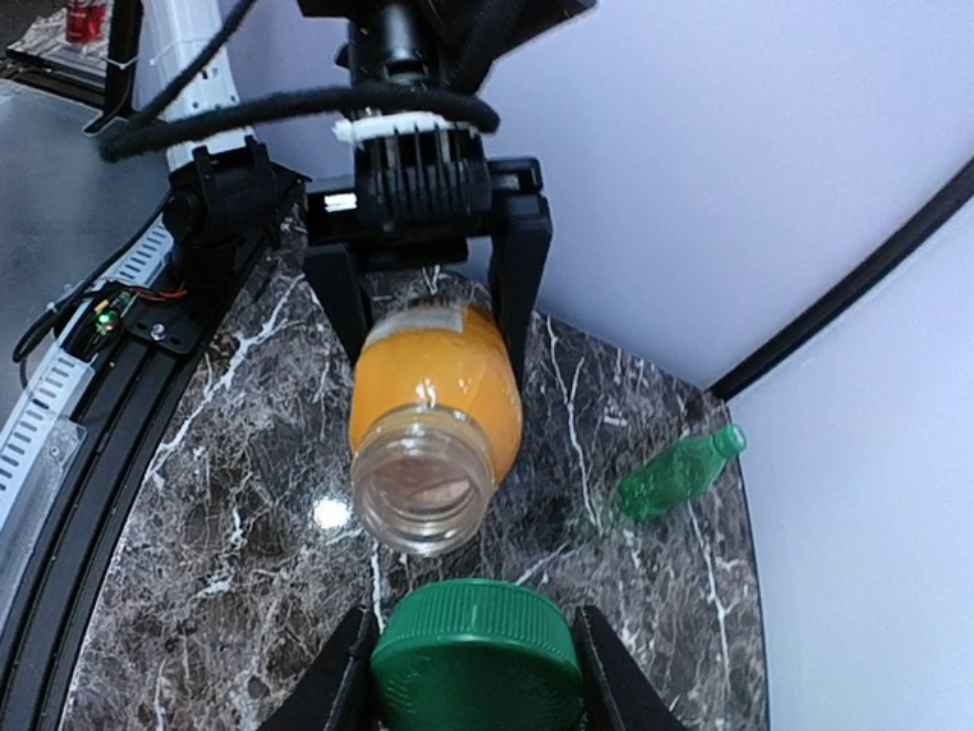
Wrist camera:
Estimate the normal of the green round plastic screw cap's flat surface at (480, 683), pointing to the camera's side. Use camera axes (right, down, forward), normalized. (0.01, 0.23, -0.97)
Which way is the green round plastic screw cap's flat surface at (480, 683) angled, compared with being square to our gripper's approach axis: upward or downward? Upward
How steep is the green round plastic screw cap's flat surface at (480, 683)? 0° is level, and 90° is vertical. 56°
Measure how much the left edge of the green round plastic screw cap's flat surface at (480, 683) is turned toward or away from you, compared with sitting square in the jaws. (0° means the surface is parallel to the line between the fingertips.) 1° away from me
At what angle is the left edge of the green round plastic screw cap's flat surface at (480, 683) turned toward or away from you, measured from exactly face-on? 1° away from me
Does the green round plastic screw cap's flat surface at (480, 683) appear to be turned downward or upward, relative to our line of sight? Downward
